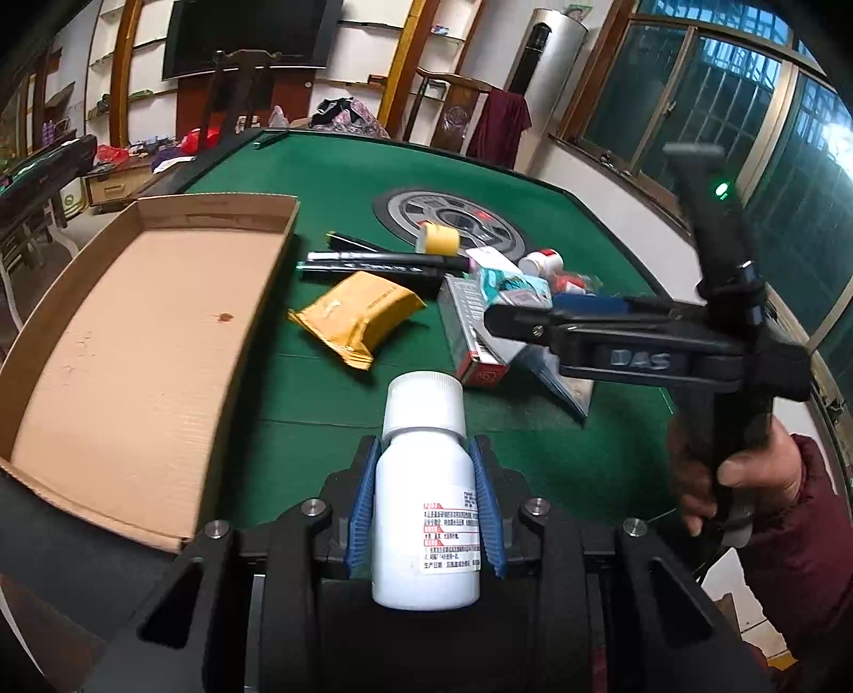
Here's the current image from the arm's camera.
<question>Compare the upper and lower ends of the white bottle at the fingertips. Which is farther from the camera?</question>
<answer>upper</answer>
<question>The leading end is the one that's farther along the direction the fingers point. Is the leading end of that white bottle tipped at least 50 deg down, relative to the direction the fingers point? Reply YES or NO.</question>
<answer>NO</answer>
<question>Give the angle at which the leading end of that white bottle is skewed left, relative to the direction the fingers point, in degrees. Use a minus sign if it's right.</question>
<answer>0</answer>
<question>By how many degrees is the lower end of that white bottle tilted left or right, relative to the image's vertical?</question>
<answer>0 deg</answer>
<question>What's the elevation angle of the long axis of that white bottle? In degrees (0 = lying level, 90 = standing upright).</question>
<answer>1 deg</answer>
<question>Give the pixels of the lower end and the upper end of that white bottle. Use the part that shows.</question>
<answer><426, 610> and <425, 371></answer>
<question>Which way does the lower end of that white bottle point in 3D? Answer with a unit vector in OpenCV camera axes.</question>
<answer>(0.01, 0.74, -0.67)</answer>
